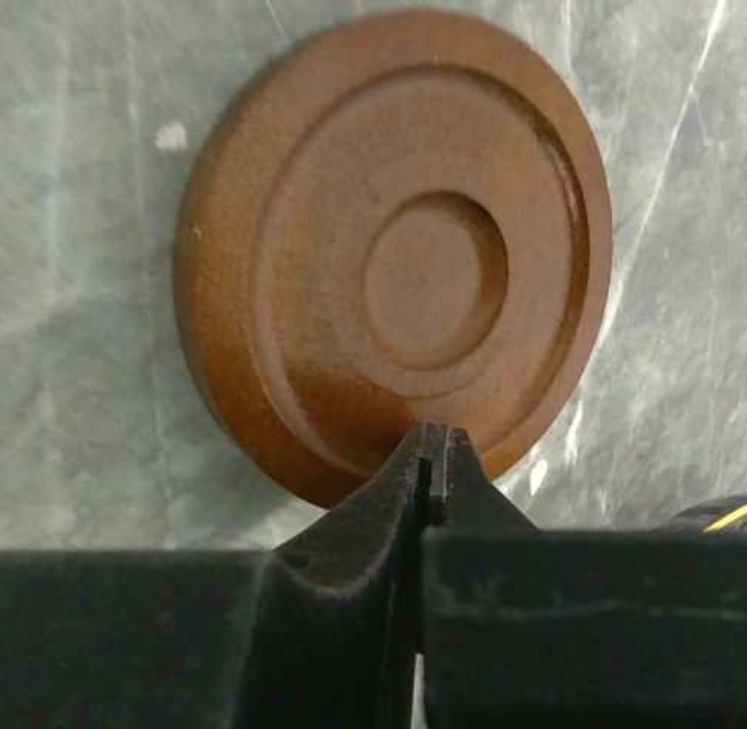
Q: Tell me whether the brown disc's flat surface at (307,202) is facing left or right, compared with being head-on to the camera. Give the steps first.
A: Normal (right, down, forward): x=0.51, y=0.25, z=-0.82
Result: Right
